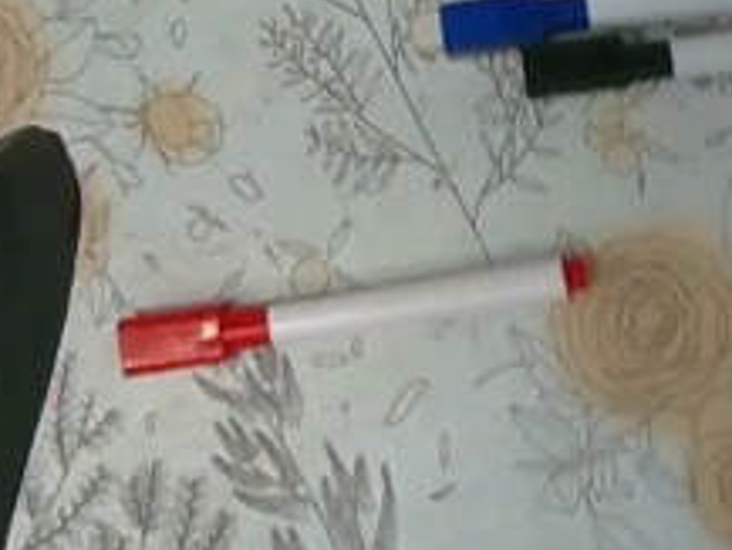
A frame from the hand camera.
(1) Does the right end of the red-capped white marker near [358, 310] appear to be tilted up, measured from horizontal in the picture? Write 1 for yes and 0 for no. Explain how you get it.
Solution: Ends: right [590, 273]; left [118, 348]
Result: 1
